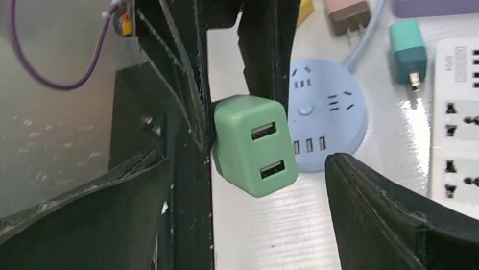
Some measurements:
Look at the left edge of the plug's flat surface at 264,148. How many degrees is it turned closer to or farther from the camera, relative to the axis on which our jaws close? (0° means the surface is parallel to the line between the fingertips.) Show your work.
Normal (right, down, forward): x=0.33, y=0.16, z=-0.93
Line between the fingertips: x=1.00, y=0.01, z=-0.03
Result: 21 degrees closer
